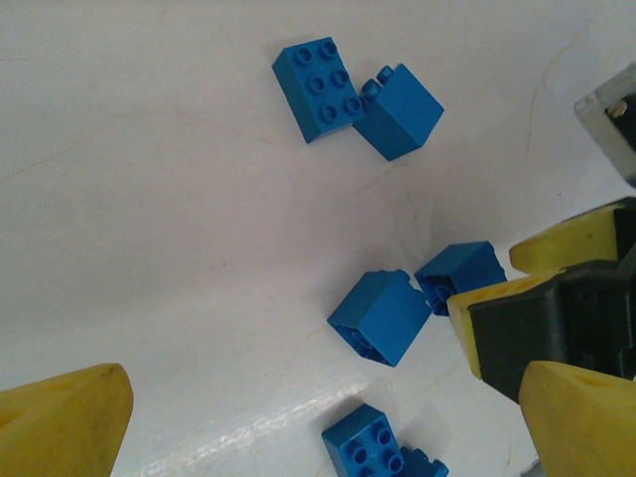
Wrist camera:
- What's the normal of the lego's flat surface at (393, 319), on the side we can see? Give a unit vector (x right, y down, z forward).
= [0.45, -0.10, -0.89]
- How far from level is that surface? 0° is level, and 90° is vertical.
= 1°.
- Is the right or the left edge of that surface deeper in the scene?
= The right edge.
